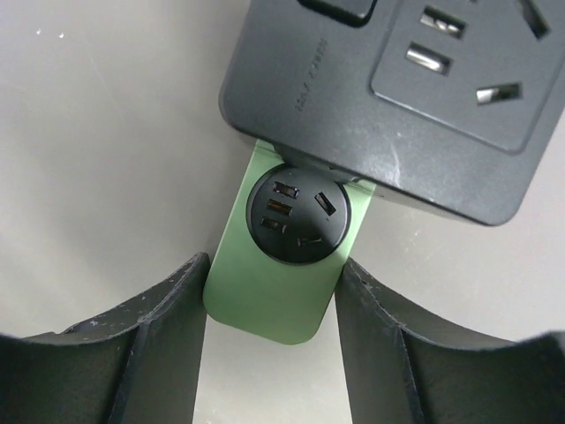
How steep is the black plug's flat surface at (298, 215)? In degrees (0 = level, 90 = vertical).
2°

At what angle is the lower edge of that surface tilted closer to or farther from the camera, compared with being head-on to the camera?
Farther by 7°

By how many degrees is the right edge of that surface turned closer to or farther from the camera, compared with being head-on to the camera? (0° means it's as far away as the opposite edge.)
Farther by 4°

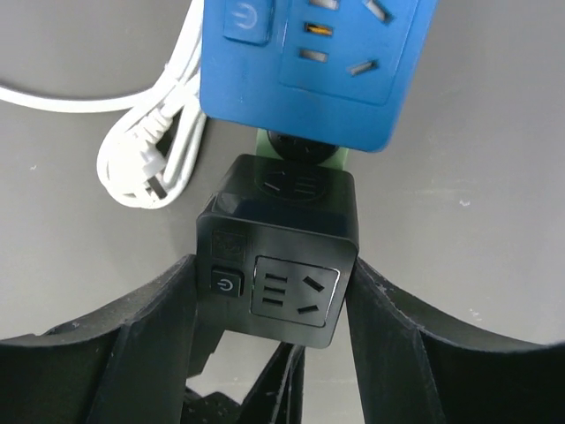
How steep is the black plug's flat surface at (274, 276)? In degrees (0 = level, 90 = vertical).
2°

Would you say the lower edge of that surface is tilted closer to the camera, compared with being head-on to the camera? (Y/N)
N

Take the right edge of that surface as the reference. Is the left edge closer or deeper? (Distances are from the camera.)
Deeper

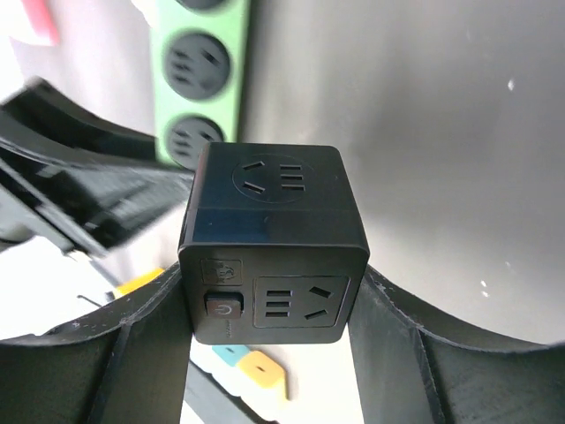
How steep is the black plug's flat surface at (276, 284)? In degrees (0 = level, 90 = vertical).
48°

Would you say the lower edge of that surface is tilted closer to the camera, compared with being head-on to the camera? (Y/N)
N

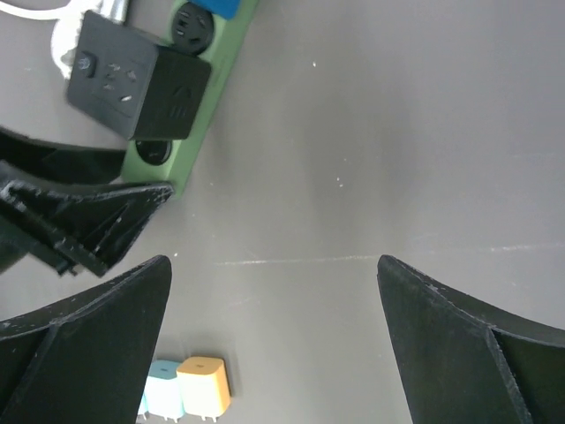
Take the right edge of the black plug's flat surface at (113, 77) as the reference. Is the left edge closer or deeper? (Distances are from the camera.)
Deeper

